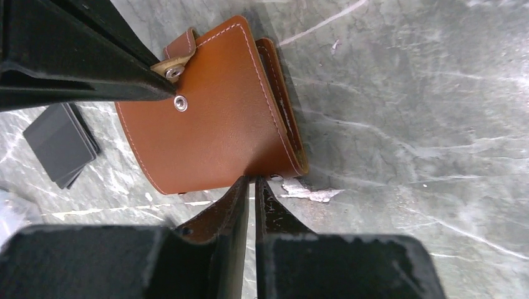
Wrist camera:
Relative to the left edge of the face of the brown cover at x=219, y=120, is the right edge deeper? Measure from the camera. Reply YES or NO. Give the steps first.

Normal (right, down, forward): [-0.36, 0.41, -0.84]
Result: NO

